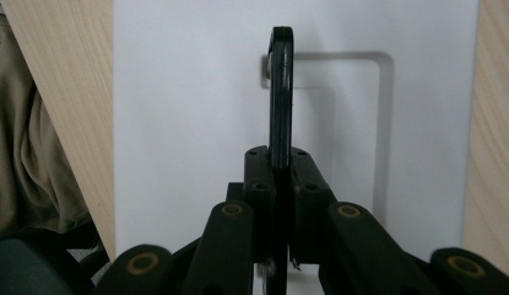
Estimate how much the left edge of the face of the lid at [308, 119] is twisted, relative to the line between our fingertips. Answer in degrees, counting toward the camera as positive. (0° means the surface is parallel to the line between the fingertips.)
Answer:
-8
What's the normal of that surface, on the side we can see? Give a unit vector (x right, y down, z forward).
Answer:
(-0.11, 0.06, -0.99)
